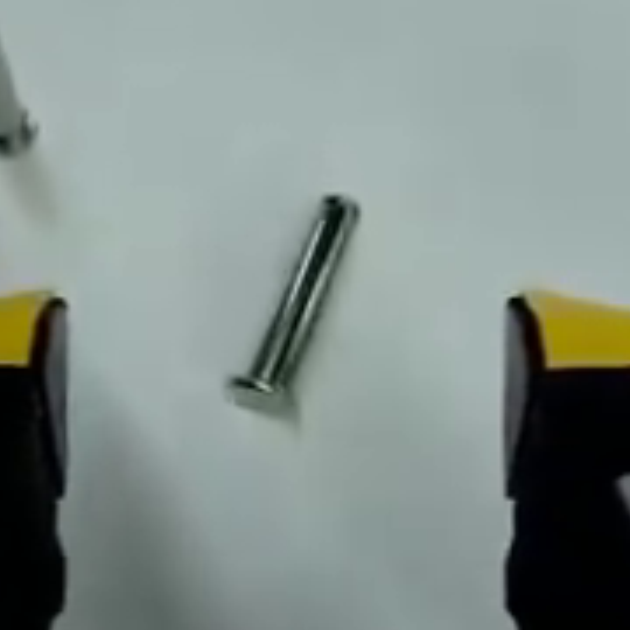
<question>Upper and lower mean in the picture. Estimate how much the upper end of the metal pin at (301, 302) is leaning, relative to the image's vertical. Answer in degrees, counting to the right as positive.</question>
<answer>22</answer>
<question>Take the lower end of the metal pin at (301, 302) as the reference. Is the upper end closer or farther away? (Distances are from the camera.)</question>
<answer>farther away</answer>
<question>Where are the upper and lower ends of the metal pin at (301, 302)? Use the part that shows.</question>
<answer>(342, 195) and (258, 408)</answer>
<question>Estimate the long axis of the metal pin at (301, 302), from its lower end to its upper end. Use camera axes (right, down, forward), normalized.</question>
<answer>(0.33, -0.88, 0.33)</answer>
